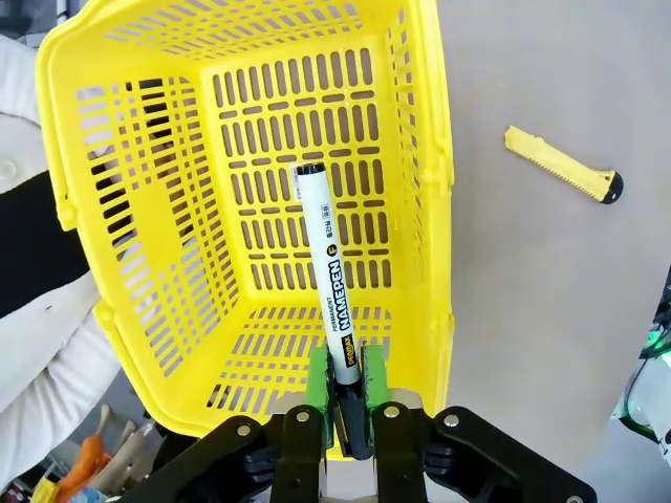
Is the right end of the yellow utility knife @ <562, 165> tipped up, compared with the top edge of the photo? No.
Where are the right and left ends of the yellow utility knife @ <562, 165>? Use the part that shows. <619, 197> and <504, 136>
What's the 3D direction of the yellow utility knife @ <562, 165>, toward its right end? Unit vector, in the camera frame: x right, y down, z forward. x=0.93, y=0.36, z=-0.08
